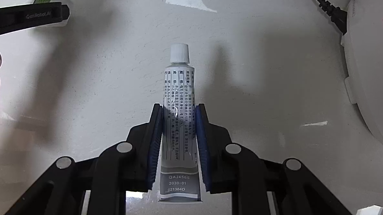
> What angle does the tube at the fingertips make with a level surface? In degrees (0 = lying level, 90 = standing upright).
3°
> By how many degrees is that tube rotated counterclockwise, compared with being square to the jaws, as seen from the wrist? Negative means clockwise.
0
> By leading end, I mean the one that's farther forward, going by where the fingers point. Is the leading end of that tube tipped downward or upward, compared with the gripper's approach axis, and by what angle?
upward by 58°
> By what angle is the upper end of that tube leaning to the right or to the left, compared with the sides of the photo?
0°
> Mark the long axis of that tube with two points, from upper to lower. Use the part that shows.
(x=180, y=43) and (x=179, y=202)
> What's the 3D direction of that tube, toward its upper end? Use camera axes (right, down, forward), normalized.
(-0.01, -1.00, 0.08)
